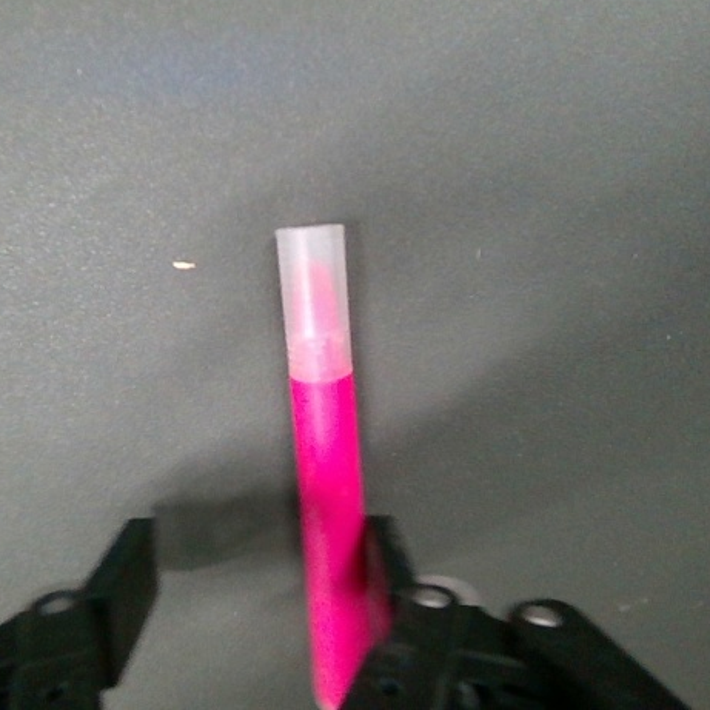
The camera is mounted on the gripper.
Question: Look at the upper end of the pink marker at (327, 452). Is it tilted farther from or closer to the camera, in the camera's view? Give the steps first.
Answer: Ends: upper (308, 226); lower (350, 708)
Axis, lower to upper (right, down, forward): x=-0.08, y=-0.99, z=-0.15
Result: Closer

